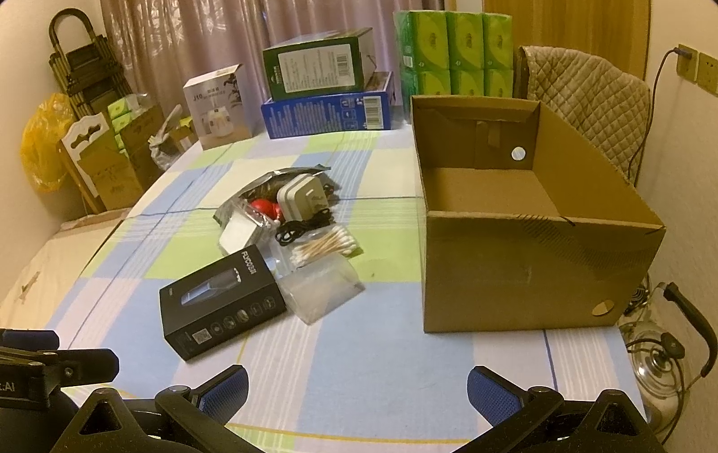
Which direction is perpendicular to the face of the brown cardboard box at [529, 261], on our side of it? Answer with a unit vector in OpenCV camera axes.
x=-0.10, y=0.58, z=-0.81

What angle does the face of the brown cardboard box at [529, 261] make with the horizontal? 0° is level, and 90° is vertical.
88 degrees

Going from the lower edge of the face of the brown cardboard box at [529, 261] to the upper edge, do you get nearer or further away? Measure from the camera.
nearer

